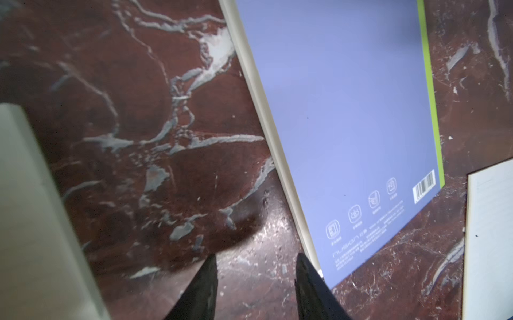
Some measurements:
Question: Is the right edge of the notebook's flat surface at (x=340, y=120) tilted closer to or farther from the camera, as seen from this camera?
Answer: Farther.

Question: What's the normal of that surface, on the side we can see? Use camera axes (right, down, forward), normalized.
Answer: x=0.33, y=0.10, z=-0.94

